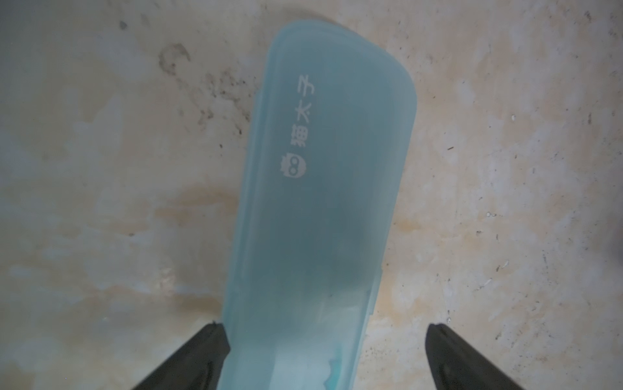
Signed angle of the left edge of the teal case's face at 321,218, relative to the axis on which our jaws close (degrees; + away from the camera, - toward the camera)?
-21
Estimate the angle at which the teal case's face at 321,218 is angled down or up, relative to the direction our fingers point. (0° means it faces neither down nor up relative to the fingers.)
up by 16 degrees
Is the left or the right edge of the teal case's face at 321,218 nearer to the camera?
left
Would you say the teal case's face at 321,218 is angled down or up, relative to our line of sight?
down
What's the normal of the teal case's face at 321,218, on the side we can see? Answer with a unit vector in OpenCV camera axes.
[0.33, 0.12, -0.93]
